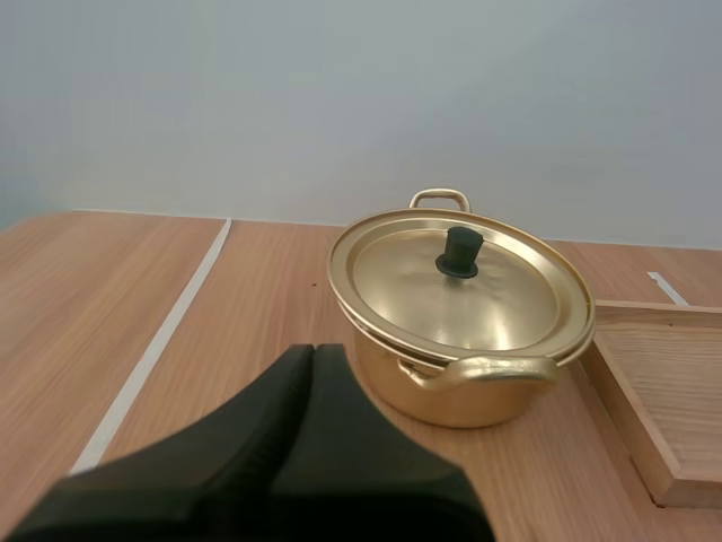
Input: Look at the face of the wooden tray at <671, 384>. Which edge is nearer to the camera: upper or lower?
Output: lower
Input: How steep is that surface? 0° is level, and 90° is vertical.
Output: 1 degree
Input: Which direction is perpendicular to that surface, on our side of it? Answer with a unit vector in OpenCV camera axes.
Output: x=0.04, y=-0.84, z=-0.54
